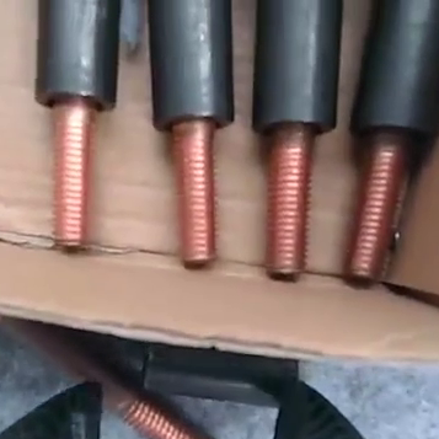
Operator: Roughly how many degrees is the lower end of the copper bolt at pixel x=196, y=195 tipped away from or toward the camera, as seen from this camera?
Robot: 0°
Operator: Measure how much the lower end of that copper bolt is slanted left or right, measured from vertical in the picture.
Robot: 3° right
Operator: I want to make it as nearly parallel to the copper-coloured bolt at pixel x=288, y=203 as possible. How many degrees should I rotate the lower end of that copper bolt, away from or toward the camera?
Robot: 0°
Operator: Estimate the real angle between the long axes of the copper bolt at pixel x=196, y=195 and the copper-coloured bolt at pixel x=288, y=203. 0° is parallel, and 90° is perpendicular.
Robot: 3°
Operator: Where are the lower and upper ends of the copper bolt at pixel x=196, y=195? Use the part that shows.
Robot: x=199, y=267 and x=192, y=119
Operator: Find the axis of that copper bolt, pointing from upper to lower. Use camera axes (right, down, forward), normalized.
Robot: (0.05, 1.00, 0.04)
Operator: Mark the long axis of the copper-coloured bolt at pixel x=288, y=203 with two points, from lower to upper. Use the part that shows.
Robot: x=284, y=279 and x=291, y=123
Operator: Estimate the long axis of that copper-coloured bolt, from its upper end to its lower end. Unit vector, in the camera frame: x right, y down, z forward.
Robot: (-0.01, 1.00, 0.05)
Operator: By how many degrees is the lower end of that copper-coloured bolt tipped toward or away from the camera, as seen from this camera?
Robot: 1° away from the camera
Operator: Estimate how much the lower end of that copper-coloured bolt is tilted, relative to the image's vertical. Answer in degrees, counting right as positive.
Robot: -2
